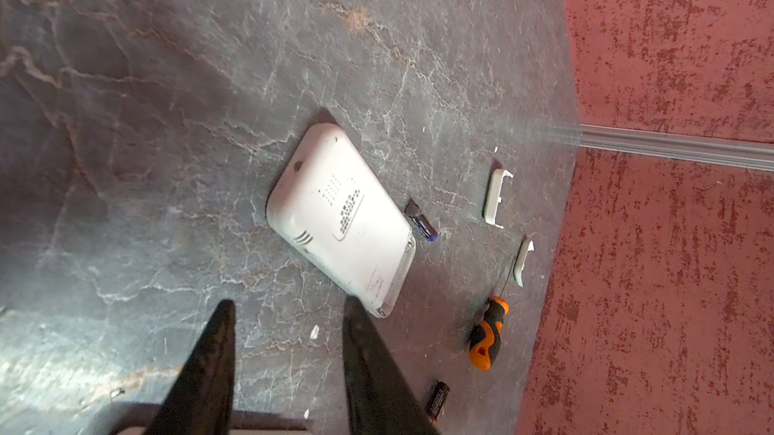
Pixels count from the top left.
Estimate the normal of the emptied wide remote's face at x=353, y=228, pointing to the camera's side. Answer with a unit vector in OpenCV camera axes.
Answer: x=0.83, y=0.26, z=-0.49
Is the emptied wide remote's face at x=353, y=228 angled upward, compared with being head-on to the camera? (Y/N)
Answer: N
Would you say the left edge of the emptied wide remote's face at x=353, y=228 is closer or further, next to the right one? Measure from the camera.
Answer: closer
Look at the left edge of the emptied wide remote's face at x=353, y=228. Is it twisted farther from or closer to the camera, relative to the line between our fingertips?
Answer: closer
